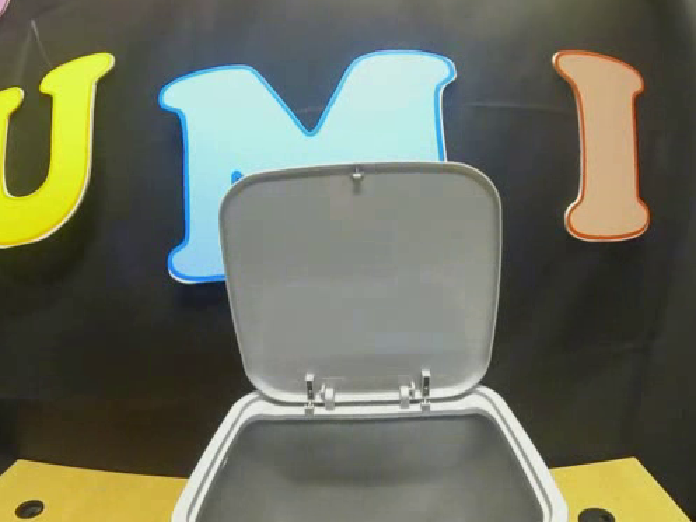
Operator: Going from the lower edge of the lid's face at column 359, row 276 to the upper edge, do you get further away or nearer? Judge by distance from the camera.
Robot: nearer
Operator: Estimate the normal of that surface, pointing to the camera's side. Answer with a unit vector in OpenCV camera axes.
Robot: x=-0.01, y=0.26, z=-0.97
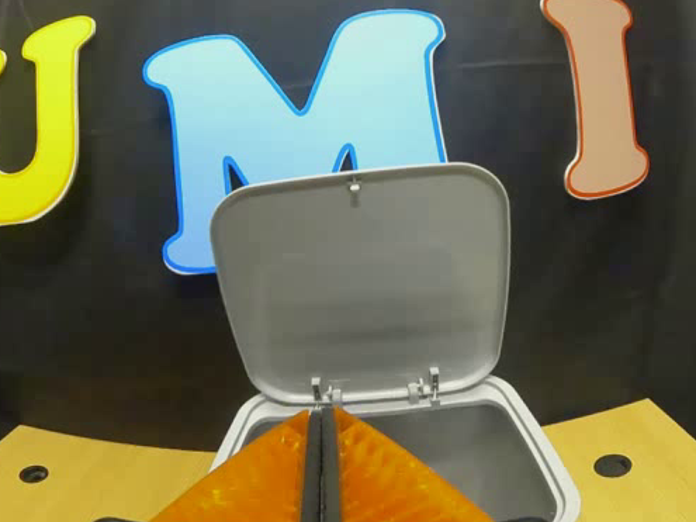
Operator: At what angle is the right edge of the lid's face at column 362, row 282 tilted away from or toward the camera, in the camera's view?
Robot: 3 deg away from the camera
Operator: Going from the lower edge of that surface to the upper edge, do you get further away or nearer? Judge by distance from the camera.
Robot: nearer
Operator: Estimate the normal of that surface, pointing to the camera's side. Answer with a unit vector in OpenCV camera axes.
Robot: x=0.01, y=0.38, z=-0.92
